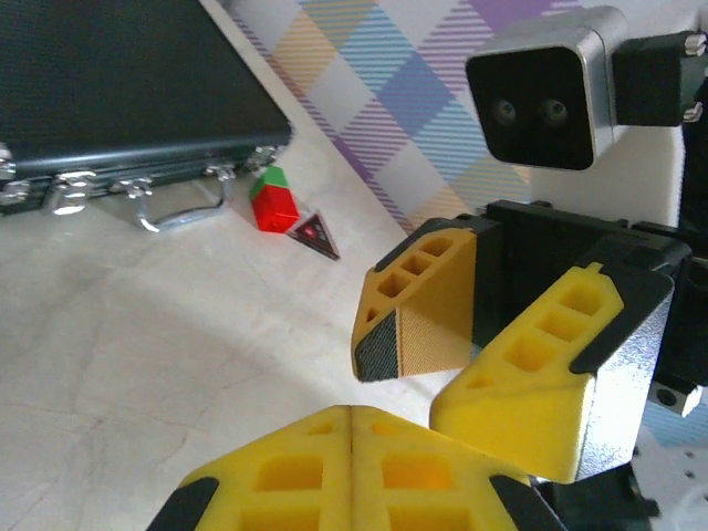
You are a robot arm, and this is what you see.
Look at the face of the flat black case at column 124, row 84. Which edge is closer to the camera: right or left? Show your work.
Normal (right, down, forward): x=0.66, y=-0.50, z=-0.57
Result: left
